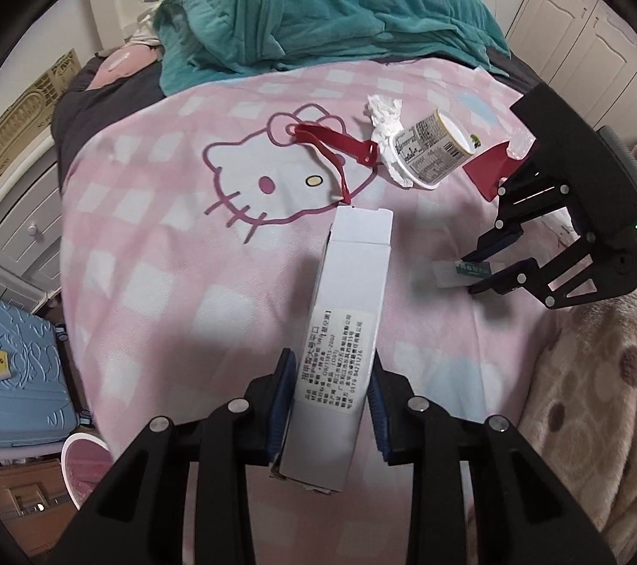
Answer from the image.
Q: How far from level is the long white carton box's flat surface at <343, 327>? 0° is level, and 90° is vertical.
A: 12 deg
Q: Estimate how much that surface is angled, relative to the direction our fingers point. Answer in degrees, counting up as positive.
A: 35
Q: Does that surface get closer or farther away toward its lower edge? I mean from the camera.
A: closer
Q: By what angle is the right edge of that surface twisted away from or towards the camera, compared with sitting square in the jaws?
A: 6 deg towards
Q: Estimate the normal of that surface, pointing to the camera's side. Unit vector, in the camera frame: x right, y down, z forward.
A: (-0.15, -0.37, -0.92)
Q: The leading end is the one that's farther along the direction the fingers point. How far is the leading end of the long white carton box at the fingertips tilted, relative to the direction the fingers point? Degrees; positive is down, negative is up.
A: -56
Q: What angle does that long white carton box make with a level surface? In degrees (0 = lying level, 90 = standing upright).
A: 0 deg
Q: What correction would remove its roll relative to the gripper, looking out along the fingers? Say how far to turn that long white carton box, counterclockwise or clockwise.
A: turn it 13 deg counterclockwise
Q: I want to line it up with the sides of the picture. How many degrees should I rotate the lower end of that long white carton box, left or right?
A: turn it 10 deg right
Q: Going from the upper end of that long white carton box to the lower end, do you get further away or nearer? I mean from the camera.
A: nearer
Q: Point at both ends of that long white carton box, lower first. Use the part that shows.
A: <311, 488> and <363, 205>
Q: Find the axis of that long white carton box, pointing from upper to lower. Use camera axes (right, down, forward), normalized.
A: (-0.20, 0.92, -0.35)
